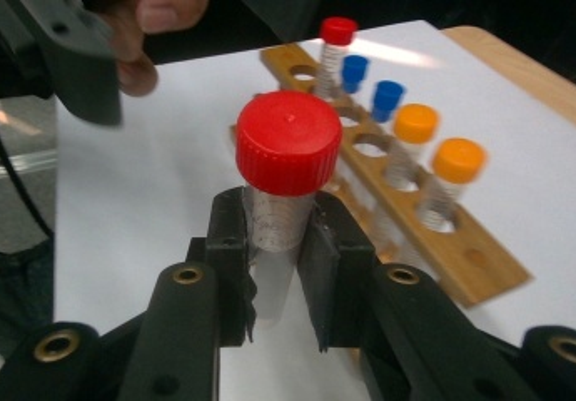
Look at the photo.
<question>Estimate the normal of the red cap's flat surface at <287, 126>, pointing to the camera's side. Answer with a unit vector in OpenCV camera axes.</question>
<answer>[0.11, -0.64, -0.76]</answer>
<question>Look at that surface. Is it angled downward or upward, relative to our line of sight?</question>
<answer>up</answer>
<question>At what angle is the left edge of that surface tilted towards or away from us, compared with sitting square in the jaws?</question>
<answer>0°</answer>
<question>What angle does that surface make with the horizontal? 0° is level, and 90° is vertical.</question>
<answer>2°</answer>
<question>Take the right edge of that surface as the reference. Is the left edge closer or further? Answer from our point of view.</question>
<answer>closer</answer>
